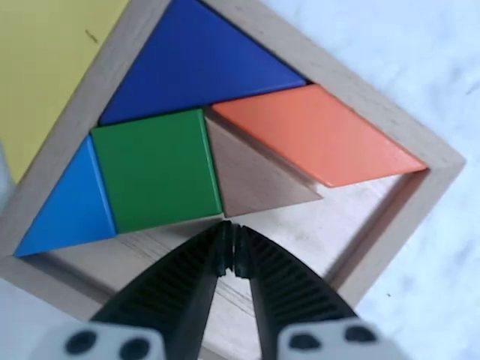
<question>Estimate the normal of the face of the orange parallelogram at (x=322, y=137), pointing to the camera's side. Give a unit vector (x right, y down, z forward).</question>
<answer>x=0.07, y=0.16, z=-0.98</answer>
